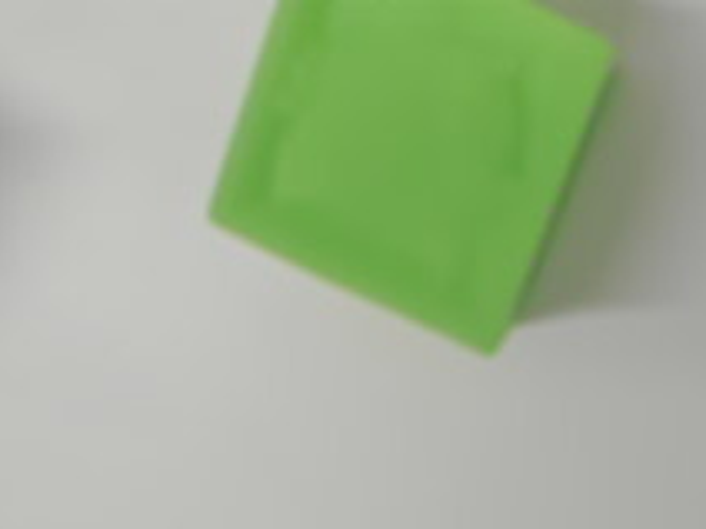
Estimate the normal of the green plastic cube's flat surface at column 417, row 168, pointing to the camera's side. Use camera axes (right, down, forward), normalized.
x=-0.15, y=0.07, z=-0.99
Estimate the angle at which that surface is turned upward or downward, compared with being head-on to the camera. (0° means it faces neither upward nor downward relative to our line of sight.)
1° down
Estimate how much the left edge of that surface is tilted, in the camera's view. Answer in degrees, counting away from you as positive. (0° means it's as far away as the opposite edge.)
6
